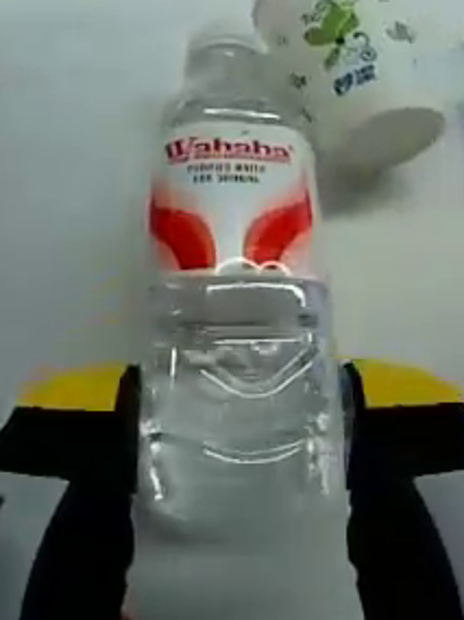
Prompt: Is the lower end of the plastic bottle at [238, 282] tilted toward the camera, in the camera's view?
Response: Yes

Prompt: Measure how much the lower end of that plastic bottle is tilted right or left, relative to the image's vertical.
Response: 0 degrees

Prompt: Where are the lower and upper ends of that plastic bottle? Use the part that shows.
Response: [238, 527] and [238, 33]

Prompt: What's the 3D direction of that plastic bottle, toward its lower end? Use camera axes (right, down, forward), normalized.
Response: (-0.01, 0.96, -0.29)

